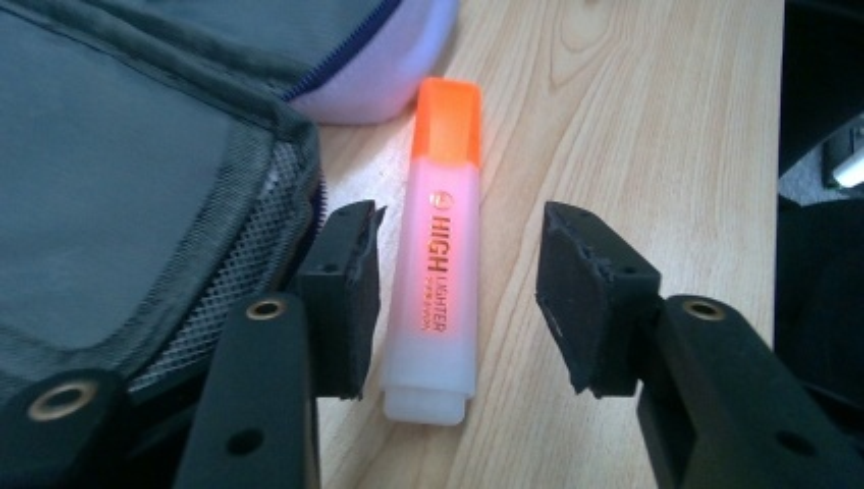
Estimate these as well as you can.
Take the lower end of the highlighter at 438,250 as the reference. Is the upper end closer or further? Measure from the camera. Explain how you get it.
Ends: upper 450,79; lower 426,422
Axis, lower to upper (right, down, forward): (0.07, -0.87, 0.48)
Result: Further
